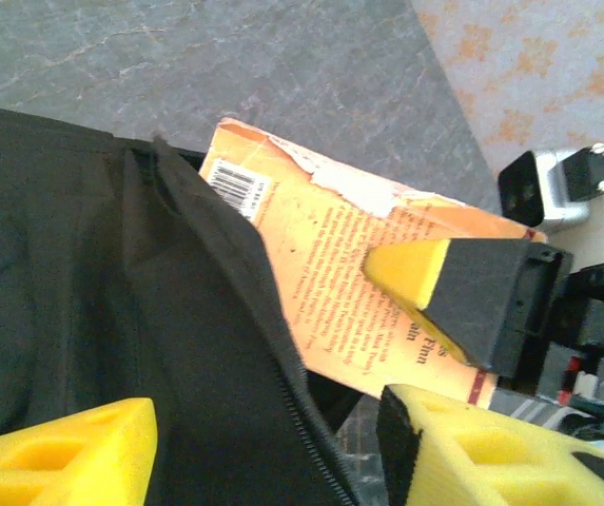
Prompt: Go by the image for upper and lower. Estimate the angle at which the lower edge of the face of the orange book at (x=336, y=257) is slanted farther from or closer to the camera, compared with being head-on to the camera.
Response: 3° closer

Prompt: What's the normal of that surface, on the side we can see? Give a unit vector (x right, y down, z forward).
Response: (-0.05, -0.07, -1.00)

